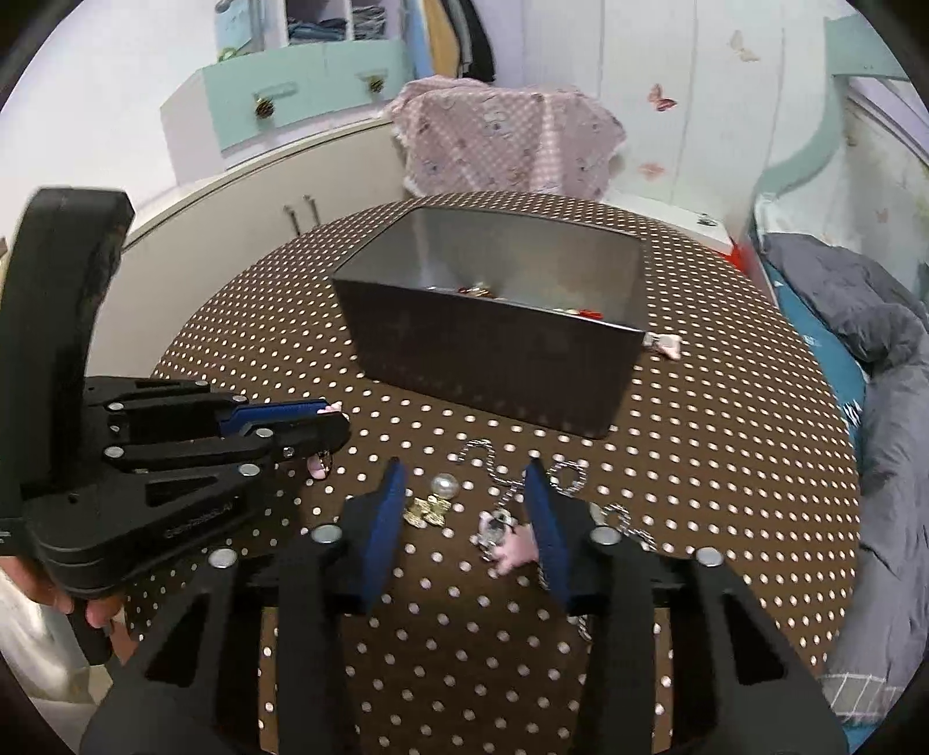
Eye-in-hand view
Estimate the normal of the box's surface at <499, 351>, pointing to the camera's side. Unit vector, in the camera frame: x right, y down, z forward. x=-0.36, y=0.69, z=-0.63
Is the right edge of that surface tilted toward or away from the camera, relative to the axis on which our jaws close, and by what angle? toward the camera by 21°
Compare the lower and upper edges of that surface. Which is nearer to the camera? the upper edge
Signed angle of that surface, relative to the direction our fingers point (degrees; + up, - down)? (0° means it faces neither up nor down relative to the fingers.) -33
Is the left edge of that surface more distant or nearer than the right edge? more distant
